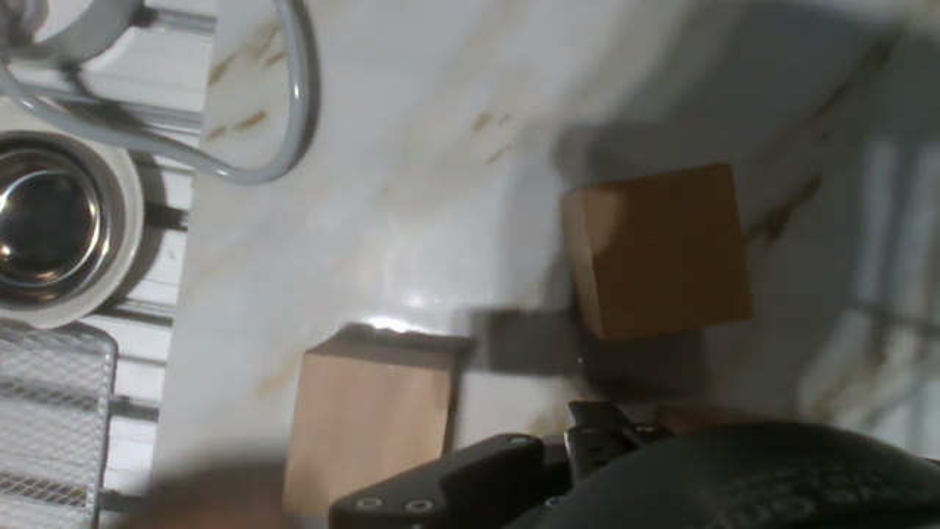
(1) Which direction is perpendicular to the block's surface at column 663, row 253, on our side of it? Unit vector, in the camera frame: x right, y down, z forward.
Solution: [-0.02, 0.02, -1.00]
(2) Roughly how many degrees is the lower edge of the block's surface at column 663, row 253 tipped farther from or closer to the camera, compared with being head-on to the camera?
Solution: 0°
